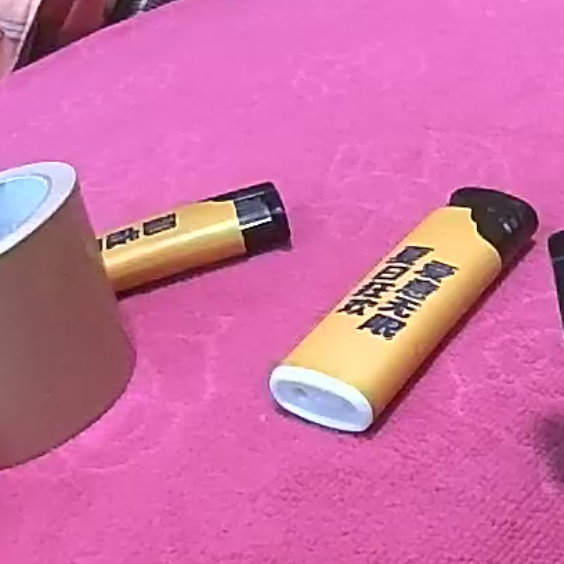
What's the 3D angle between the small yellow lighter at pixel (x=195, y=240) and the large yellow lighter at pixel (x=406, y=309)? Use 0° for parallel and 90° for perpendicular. 43 degrees
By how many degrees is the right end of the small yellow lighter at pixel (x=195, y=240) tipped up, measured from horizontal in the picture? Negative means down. 18
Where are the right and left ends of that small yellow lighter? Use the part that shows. (x=285, y=211) and (x=105, y=271)
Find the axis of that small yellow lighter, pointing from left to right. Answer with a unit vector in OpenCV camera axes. (0.96, -0.28, 0.04)
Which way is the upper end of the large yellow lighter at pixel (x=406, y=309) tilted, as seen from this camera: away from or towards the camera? away
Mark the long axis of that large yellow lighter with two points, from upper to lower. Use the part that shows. (x=517, y=193) and (x=301, y=429)
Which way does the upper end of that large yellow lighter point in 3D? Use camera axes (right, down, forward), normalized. (0.58, -0.55, 0.61)
